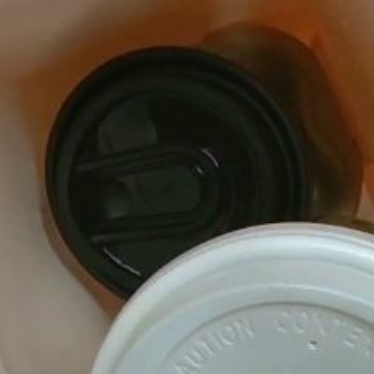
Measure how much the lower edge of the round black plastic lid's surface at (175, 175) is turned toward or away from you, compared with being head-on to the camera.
2° away from me.
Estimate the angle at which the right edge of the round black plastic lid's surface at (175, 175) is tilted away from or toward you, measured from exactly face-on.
12° toward me.
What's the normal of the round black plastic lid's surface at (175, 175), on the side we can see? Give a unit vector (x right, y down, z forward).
(-0.19, 0.05, -0.98)
